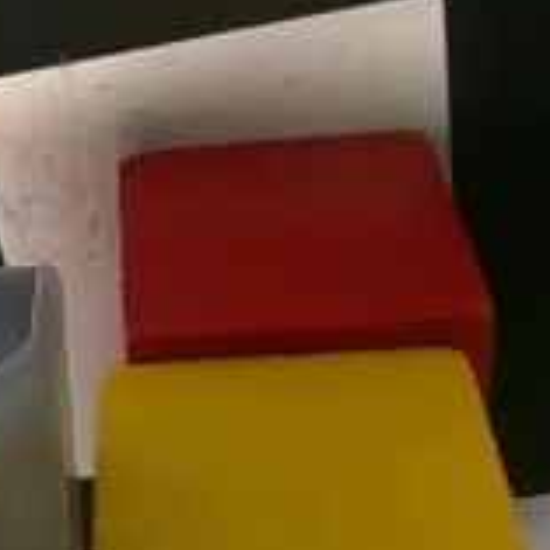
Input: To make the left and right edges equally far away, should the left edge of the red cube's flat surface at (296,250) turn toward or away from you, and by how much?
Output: 0 degrees.
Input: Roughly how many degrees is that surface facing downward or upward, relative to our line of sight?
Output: 55 degrees up.
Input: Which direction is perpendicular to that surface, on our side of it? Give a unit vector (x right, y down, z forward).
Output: [-0.01, -0.81, -0.59]
